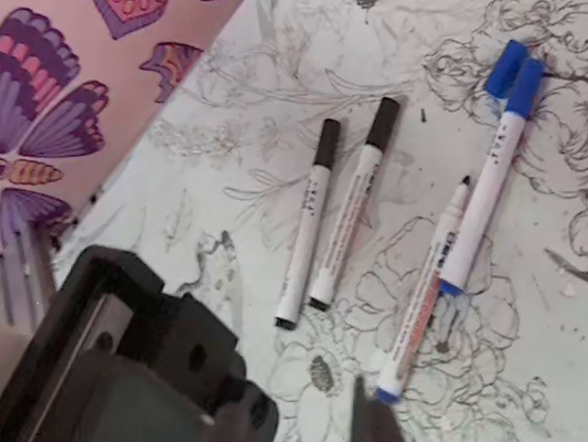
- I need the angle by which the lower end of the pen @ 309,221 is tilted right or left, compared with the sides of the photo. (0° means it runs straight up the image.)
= 12 degrees left
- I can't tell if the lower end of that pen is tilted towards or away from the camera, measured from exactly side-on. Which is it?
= Towards
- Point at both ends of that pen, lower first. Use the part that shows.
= 286,329 and 332,119
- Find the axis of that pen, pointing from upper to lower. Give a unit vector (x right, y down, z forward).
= x=-0.24, y=0.95, z=-0.22
